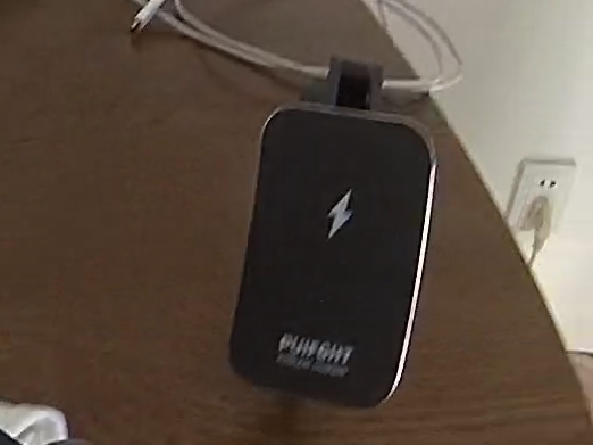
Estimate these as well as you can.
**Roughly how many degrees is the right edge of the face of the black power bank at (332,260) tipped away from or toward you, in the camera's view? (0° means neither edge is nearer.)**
Toward by 3°

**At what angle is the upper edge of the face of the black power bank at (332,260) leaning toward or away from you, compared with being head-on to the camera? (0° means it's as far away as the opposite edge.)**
Toward by 2°

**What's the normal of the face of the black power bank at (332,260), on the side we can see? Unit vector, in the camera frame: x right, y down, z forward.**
(-0.09, -0.01, -1.00)

